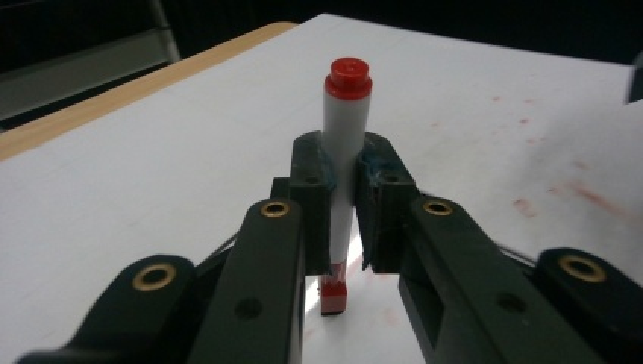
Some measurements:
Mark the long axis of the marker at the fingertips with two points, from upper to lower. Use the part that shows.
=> (350, 58) and (334, 315)
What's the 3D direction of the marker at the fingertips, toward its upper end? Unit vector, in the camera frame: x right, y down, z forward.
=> x=0.02, y=-0.85, z=-0.53
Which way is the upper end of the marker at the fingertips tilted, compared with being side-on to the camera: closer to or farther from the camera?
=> Closer.
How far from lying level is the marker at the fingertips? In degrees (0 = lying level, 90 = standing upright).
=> 79°.
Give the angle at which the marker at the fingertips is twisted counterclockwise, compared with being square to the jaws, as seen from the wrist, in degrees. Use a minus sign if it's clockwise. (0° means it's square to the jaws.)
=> -1
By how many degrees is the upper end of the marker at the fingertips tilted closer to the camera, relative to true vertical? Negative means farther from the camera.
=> -11
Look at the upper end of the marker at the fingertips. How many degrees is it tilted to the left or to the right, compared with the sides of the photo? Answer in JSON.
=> {"direction": "right", "degrees": 3}
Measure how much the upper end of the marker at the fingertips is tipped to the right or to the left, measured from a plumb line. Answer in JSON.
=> {"direction": "right", "degrees": 3}
